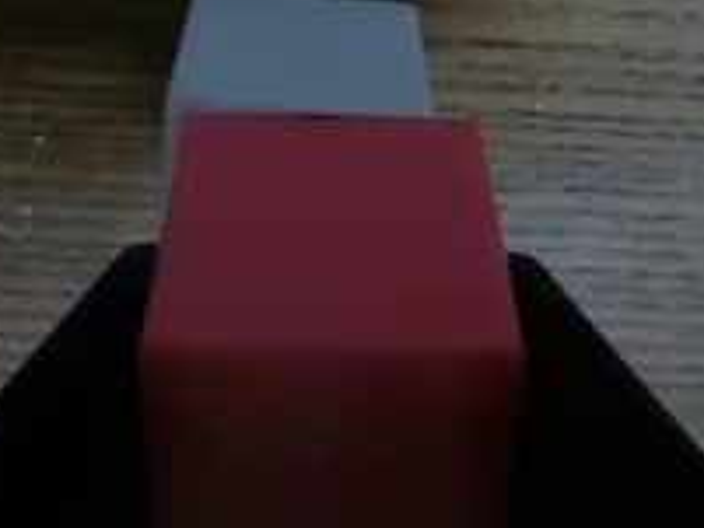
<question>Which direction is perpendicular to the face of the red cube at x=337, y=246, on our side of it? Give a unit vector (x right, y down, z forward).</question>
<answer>[0.05, -0.72, -0.69]</answer>
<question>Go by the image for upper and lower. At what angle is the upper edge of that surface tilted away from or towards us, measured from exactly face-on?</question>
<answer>away from us by 47 degrees</answer>
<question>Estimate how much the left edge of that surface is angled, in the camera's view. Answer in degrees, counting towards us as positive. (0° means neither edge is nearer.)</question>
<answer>4</answer>
